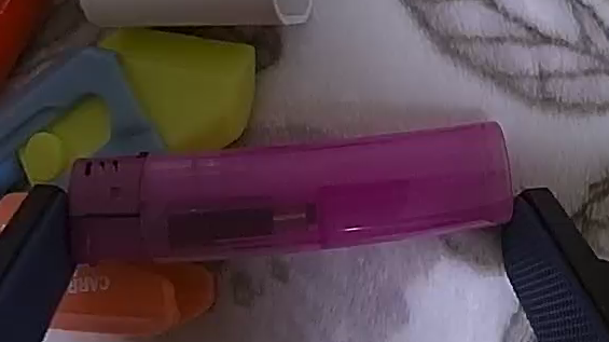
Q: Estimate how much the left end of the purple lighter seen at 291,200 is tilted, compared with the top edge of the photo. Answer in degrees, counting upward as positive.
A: -6
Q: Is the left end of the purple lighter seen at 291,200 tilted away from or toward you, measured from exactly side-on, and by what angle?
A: 0°
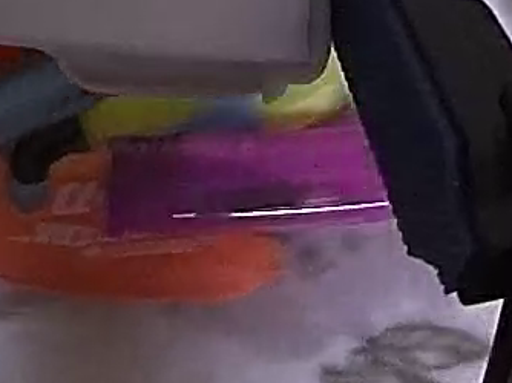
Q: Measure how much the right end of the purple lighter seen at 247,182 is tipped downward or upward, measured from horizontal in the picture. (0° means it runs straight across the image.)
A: 3° up
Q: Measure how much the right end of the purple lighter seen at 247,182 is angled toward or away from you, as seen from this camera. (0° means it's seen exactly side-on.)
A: 5° away
